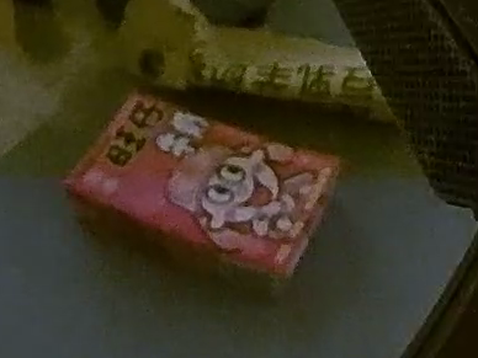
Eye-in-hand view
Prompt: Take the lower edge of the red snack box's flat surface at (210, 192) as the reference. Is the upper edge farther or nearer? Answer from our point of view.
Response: farther

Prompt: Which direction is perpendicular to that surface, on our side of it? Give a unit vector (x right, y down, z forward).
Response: [0.02, -0.43, -0.90]

